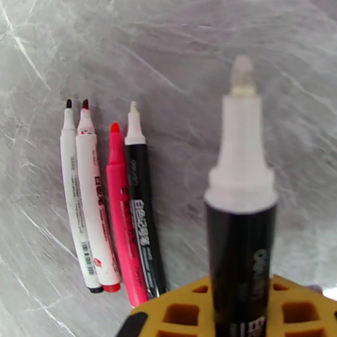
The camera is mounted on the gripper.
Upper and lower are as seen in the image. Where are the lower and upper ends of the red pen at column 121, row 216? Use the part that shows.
column 140, row 306 and column 114, row 123
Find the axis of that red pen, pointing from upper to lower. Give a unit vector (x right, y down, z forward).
x=0.09, y=1.00, z=-0.04
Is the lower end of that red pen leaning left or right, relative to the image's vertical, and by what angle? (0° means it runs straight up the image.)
Right by 8°
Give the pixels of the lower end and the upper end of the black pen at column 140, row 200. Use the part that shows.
column 159, row 297 and column 133, row 101
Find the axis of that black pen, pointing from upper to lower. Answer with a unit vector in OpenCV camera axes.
x=0.10, y=0.99, z=-0.04
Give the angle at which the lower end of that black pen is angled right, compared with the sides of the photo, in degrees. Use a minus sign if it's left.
7
